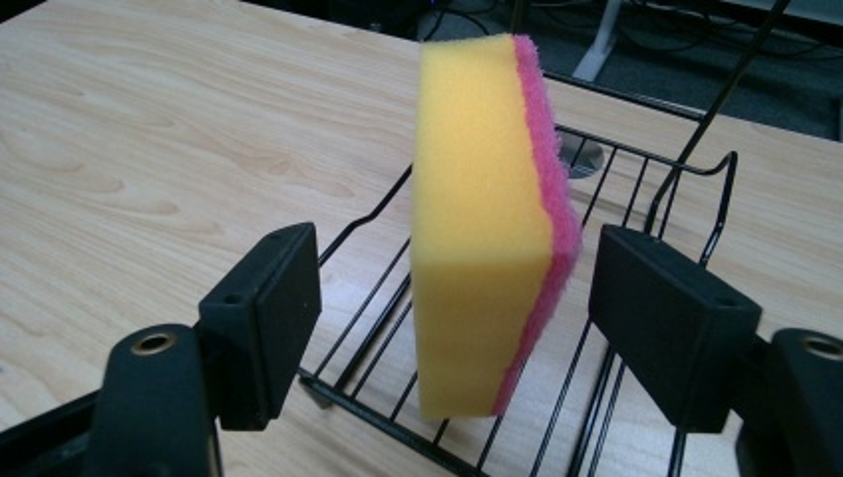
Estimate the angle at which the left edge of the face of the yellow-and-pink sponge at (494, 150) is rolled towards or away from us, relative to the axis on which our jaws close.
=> Away by 5 degrees.
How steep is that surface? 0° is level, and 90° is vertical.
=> 3 degrees.
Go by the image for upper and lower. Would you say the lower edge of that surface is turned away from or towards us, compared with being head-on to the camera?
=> Towards.
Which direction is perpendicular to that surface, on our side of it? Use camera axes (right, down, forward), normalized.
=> [-0.07, -0.59, -0.80]
